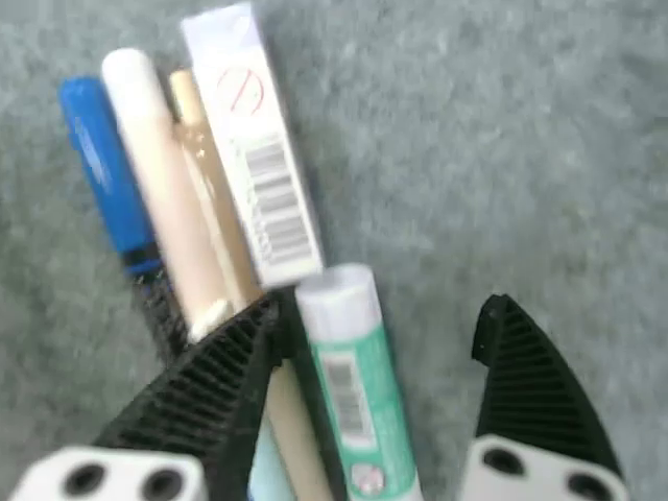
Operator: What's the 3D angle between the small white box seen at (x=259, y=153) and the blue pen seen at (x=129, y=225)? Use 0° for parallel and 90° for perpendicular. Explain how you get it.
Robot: Ends: upper (x=214, y=9); lower (x=297, y=280)
Axis, lower to upper (right, down, forward): [-0.26, -0.94, -0.24]
Other ends: upper (x=72, y=78); lower (x=179, y=357)
Other axis, lower to upper: [-0.24, -0.93, -0.28]
Result: 3°
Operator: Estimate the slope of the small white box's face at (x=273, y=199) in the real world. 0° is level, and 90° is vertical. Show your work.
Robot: Normal (right, down, forward): [-0.01, 0.29, -0.96]
Up: [-0.04, 0.29, -0.96]
Result: 1°
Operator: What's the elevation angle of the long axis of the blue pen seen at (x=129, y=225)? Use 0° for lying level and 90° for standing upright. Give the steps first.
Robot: Ends: upper (x=72, y=78); lower (x=179, y=357)
Axis, lower to upper (right, down, forward): [-0.24, -0.93, -0.28]
Up: [-0.04, 0.29, -0.96]
Result: 1°
